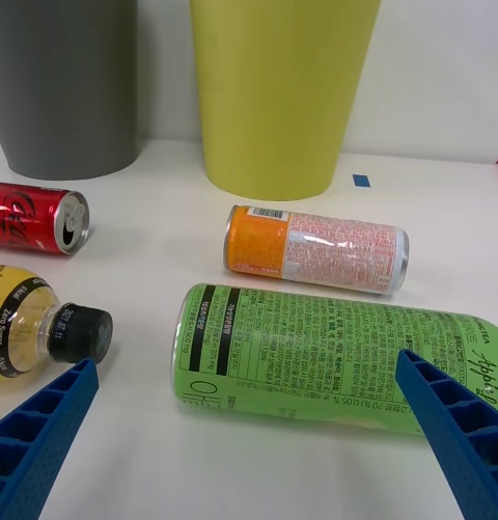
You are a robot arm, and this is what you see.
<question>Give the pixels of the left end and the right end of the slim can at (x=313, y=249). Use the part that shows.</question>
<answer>(x=225, y=234) and (x=407, y=265)</answer>
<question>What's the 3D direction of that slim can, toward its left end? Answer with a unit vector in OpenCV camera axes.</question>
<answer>x=-0.98, y=-0.17, z=0.13</answer>
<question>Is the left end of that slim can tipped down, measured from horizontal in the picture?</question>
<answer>no</answer>
